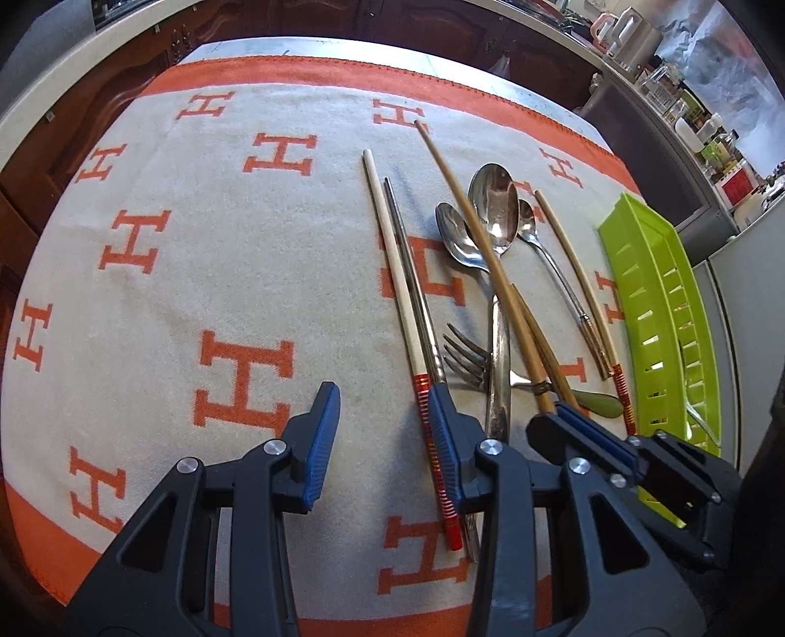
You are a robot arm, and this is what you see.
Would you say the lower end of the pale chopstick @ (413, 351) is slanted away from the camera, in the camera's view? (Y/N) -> N
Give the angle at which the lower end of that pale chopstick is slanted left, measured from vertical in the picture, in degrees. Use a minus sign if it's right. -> -12
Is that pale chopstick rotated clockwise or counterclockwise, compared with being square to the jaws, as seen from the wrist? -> counterclockwise
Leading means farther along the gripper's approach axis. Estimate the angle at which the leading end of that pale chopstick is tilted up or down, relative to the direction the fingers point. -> up by 56 deg
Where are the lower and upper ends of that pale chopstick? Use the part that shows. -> (451, 551) and (368, 149)
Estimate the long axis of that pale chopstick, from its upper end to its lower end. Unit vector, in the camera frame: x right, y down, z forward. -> [0.19, 0.94, -0.28]
